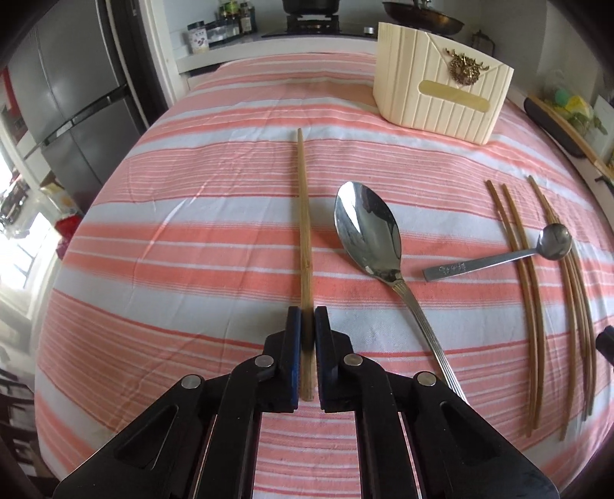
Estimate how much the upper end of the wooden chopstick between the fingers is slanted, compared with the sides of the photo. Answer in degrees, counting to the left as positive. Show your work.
Ends: upper x=301, y=128; lower x=309, y=400
Result: 2

